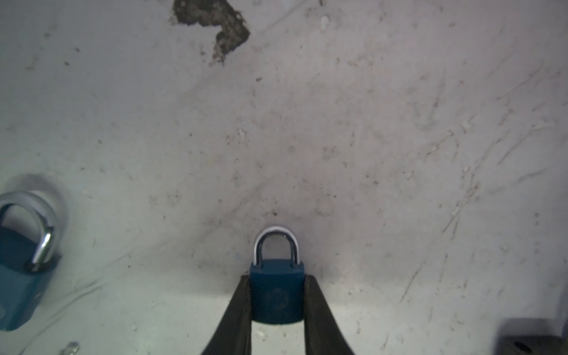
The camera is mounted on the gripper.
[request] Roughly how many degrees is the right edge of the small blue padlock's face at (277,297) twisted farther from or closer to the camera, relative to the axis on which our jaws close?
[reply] closer by 1 deg
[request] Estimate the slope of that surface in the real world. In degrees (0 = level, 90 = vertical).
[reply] 7 deg
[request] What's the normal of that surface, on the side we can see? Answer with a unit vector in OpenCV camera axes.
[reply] x=0.02, y=0.06, z=-1.00
